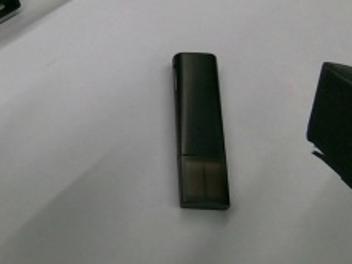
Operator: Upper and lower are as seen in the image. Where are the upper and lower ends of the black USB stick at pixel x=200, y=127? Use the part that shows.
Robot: x=197, y=51 and x=204, y=209
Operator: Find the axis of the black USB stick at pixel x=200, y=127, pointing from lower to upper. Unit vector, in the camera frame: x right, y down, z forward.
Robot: x=0.01, y=-0.91, z=0.41
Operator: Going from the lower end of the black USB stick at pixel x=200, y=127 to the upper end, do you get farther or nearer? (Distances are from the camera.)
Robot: Farther.
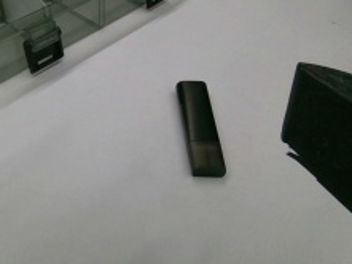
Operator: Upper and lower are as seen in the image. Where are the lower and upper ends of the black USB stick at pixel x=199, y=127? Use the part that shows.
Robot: x=210, y=177 and x=189, y=80
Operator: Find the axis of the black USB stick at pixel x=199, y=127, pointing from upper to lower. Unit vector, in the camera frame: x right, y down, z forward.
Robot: x=0.10, y=0.80, z=-0.60
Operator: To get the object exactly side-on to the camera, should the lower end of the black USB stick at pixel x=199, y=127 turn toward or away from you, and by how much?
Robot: Turn it 38° away from me.
